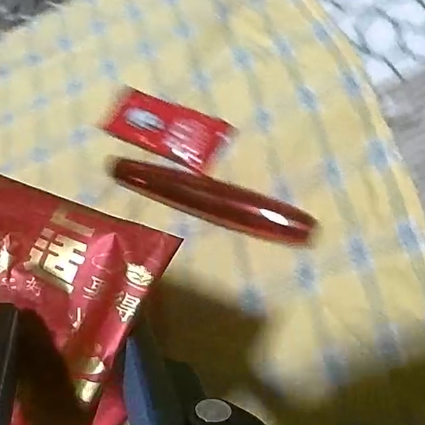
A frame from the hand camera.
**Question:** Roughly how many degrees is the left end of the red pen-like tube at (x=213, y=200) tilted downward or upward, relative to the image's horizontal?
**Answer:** up by 19 deg

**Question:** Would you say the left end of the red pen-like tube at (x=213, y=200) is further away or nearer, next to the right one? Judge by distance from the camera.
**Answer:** further away

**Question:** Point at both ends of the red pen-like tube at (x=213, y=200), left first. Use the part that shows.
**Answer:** (x=110, y=166) and (x=315, y=236)

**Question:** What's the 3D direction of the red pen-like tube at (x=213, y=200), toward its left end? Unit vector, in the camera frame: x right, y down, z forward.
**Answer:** (-0.88, -0.31, 0.35)

